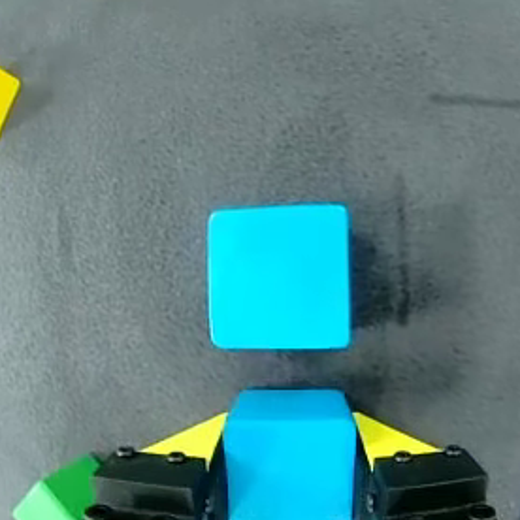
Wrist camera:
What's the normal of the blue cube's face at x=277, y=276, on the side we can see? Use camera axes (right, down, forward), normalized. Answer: (-0.21, -0.06, -0.98)
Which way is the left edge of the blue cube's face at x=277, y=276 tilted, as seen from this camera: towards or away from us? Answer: Away from us
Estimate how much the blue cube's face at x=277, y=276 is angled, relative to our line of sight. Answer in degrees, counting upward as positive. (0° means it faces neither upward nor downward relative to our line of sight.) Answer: 1
